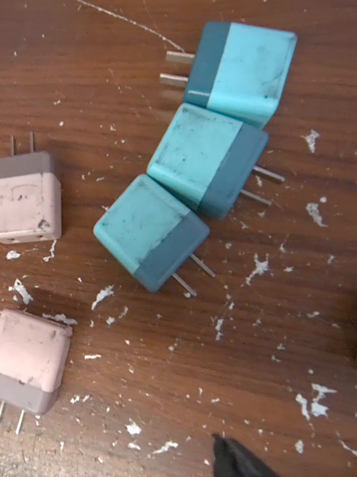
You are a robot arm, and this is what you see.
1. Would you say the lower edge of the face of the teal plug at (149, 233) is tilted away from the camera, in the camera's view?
Nope.
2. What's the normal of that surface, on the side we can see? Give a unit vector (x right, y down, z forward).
x=0.09, y=-0.19, z=-0.98
